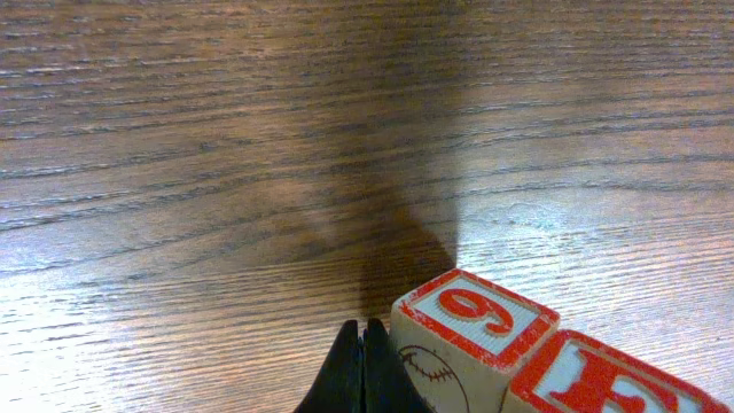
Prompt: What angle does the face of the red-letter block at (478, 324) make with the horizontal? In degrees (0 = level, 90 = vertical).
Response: 86 deg

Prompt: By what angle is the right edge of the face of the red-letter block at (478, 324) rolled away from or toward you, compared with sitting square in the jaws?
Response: away by 3 deg

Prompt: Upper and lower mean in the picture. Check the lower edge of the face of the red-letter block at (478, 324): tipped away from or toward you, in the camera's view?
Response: toward

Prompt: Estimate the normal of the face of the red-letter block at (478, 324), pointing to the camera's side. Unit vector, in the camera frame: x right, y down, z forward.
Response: [0.06, -0.92, -0.38]

